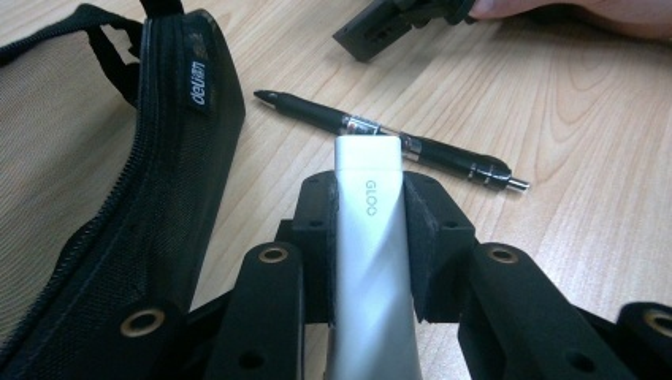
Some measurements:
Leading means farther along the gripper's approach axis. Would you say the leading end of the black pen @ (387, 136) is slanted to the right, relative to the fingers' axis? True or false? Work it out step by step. Ends: left (254, 92); right (529, 185)
Axis, right to left (right, down, forward): (-0.92, -0.35, 0.20)
Fingers: (0.00, -0.30, 0.95)
Result: false
